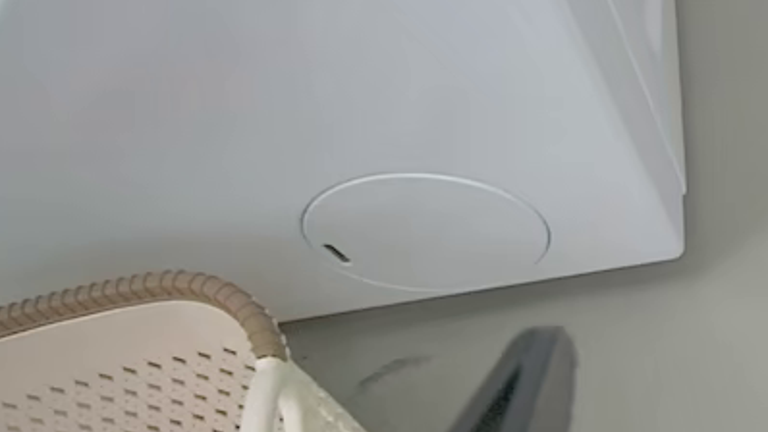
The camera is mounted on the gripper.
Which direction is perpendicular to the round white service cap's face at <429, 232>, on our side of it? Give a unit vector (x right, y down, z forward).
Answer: [-0.08, 0.86, -0.50]
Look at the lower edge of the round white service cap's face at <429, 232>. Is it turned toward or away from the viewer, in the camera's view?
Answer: Away
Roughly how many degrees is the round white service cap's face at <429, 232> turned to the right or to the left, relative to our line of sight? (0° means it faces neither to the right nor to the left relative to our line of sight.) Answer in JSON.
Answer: {"direction": "left", "degrees": 6}
